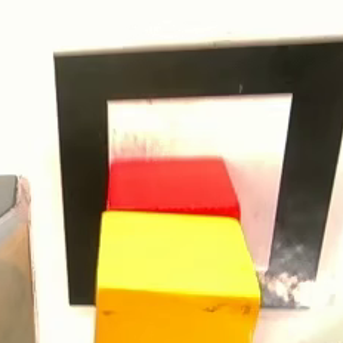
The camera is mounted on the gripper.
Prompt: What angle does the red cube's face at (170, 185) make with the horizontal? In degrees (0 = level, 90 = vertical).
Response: 90°.

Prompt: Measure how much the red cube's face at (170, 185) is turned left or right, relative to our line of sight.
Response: 4° right.

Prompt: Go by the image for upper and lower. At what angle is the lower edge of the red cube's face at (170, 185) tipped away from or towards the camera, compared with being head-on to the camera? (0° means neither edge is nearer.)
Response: 65° towards.

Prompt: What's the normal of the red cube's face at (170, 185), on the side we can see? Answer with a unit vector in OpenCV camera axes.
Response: x=0.03, y=-0.91, z=-0.40

